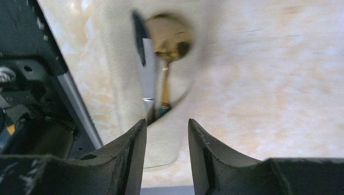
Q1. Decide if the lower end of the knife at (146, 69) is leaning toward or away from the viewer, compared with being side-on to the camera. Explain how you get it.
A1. Ends: lower (151, 123); upper (140, 10)
Axis, upper to lower (right, down, forward): [-0.02, 0.73, 0.68]
Result: away from the viewer

